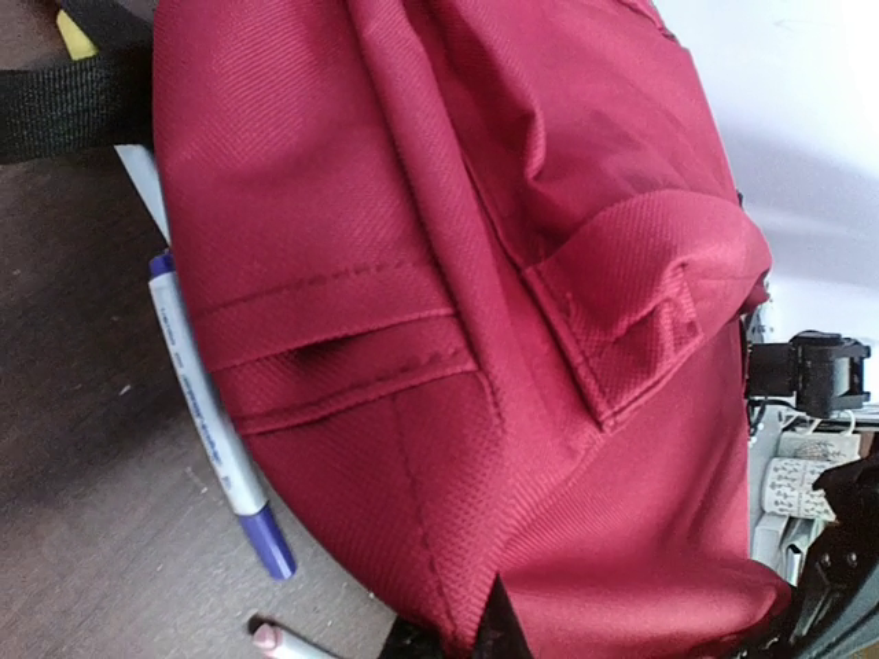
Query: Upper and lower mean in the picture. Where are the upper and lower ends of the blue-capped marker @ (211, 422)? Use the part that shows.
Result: (151, 258) and (291, 576)
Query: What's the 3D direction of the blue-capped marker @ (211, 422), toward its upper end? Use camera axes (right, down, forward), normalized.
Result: x=-0.32, y=-0.94, z=-0.15
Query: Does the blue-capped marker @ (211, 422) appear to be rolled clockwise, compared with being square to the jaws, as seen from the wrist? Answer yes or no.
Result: No
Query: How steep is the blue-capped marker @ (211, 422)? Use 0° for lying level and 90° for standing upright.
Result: 1°
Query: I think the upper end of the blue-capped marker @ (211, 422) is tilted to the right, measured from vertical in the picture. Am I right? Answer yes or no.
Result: No
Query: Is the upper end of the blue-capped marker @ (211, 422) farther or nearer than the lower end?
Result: Nearer
